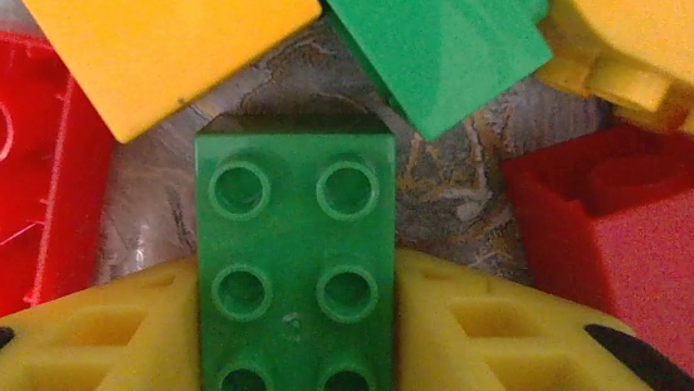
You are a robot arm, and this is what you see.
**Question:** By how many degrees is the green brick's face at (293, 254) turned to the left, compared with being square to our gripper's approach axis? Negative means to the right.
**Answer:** -3

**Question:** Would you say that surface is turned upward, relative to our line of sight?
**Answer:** no

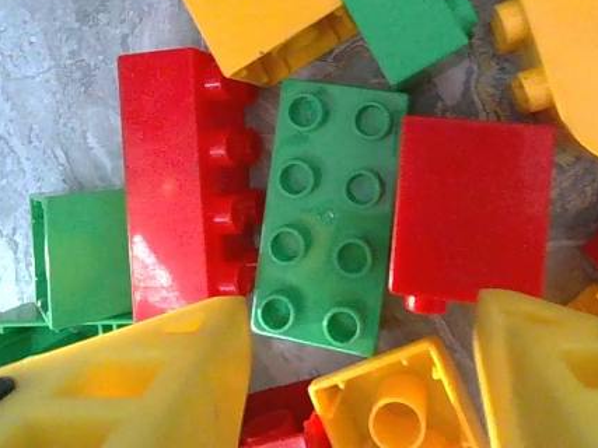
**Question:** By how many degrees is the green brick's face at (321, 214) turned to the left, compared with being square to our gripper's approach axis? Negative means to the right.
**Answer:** 6

